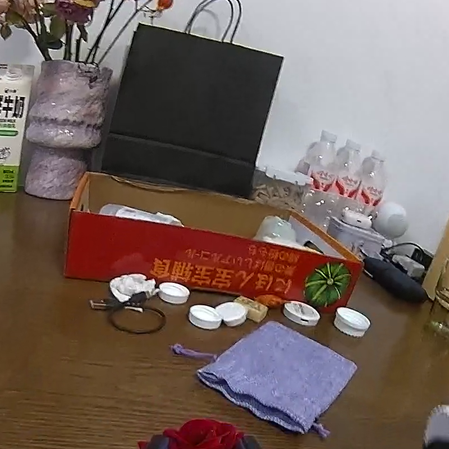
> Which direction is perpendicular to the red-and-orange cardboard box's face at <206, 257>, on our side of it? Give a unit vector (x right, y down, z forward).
(0.22, 0.33, -0.92)
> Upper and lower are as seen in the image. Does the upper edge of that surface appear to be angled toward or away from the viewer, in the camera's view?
toward the viewer
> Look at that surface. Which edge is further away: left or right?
the right edge
